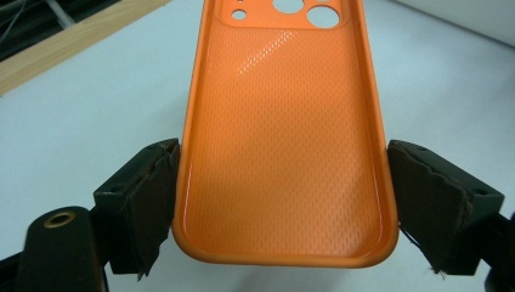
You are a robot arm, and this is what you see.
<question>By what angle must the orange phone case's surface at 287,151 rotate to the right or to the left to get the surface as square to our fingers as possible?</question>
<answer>turn it 1 deg to the right</answer>
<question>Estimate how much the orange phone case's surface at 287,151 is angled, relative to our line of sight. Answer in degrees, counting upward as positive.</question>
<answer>20</answer>
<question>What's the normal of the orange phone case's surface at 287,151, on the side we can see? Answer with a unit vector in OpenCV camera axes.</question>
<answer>x=-0.01, y=-0.35, z=-0.93</answer>
